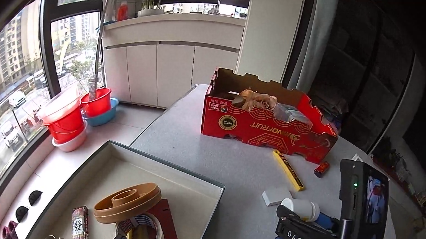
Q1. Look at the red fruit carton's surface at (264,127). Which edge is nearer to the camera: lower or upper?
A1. Upper.

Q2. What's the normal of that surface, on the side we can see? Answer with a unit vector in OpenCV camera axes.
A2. x=-0.11, y=0.52, z=-0.85

